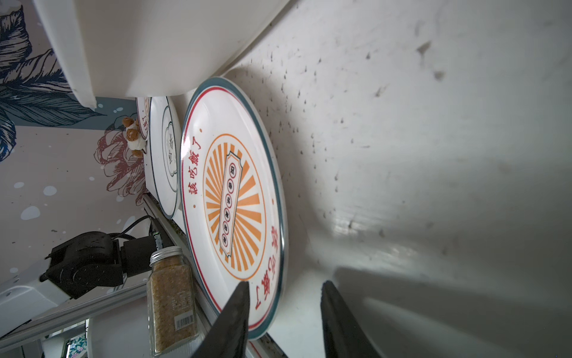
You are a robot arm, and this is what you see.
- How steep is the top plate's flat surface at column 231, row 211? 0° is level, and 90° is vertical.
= 3°
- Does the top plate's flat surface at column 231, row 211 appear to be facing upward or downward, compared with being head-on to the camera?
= Downward
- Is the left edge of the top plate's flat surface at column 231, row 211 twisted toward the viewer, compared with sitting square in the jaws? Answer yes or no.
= No
